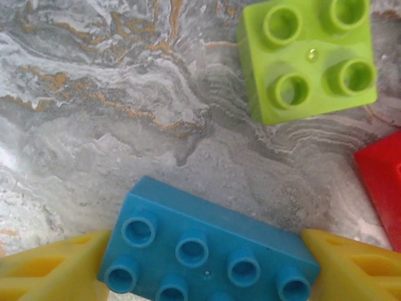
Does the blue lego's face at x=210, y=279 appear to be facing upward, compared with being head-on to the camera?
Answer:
nope
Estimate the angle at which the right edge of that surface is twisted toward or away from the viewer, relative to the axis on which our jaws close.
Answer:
0°
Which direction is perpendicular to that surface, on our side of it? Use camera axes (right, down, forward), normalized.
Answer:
[-0.02, 0.15, -0.99]
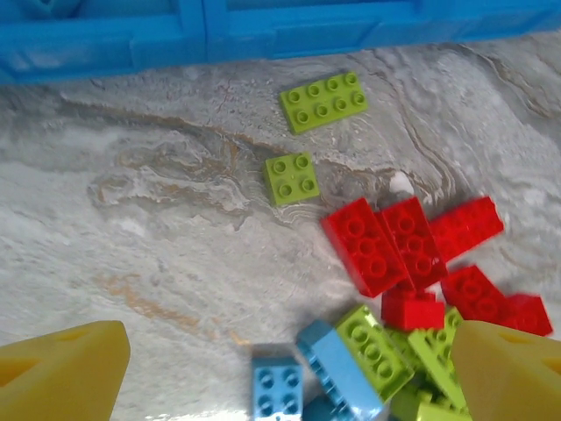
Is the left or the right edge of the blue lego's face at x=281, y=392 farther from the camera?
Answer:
right
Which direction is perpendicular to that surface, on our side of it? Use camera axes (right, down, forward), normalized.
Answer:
[0.22, -0.17, -0.96]
